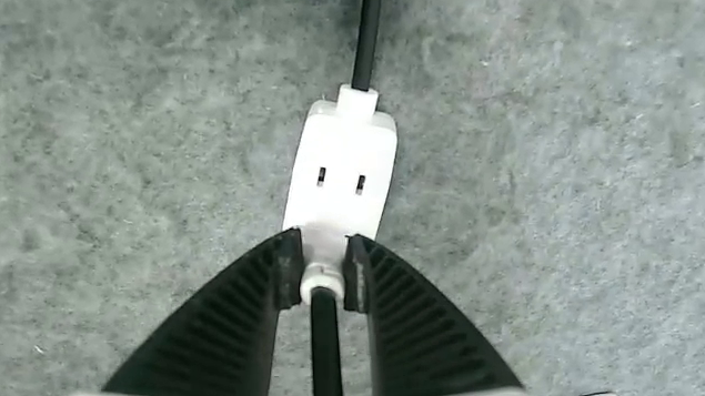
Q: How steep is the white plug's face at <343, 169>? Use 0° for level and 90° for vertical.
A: 26°
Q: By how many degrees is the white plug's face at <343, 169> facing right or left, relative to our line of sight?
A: right by 3°
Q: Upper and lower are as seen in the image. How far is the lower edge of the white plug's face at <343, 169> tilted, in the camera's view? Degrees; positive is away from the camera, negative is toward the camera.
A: 1
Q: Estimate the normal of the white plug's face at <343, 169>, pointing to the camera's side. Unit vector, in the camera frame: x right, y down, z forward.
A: x=0.08, y=0.07, z=-0.99
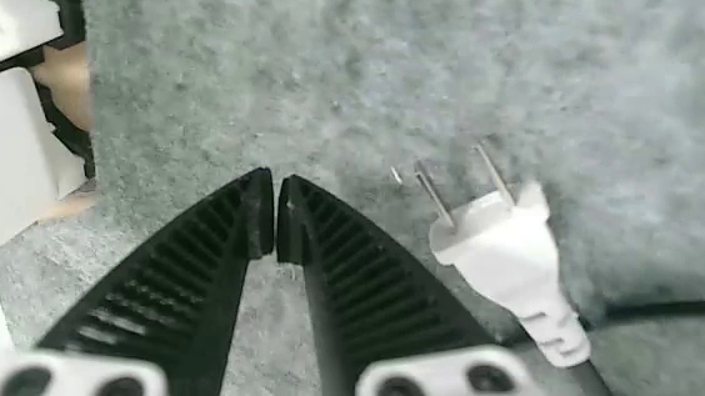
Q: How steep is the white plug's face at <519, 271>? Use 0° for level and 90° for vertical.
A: 13°
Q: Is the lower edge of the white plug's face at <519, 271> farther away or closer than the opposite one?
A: farther away
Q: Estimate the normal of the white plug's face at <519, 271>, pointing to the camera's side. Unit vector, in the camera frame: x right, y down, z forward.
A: x=-0.18, y=0.56, z=-0.81
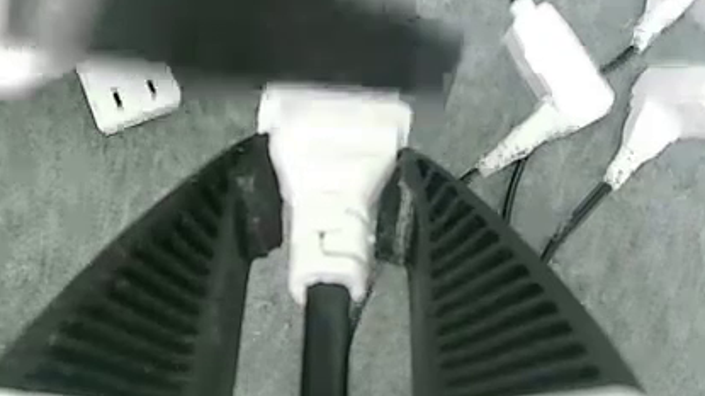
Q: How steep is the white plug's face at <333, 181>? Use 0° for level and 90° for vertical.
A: 38°
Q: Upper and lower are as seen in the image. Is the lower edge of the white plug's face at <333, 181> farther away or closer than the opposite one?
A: closer
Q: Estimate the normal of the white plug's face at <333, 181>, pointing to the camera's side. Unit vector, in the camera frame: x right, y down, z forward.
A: x=0.11, y=-0.50, z=-0.86
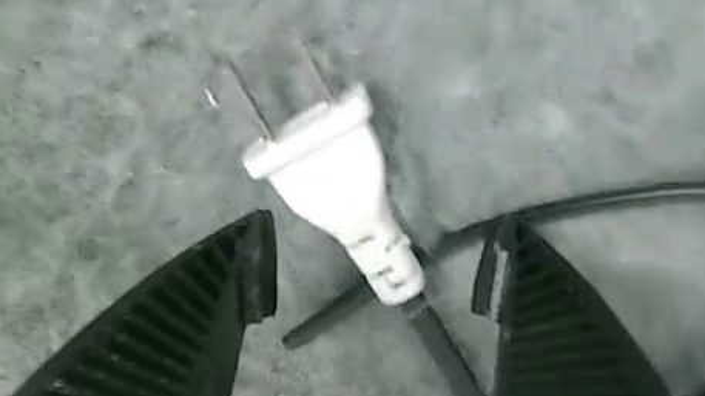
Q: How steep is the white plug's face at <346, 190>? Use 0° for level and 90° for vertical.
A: 12°
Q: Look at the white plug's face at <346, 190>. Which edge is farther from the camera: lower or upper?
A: the lower edge
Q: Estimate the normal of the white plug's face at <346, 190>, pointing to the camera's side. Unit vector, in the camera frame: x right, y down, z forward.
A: x=-0.02, y=0.44, z=-0.90
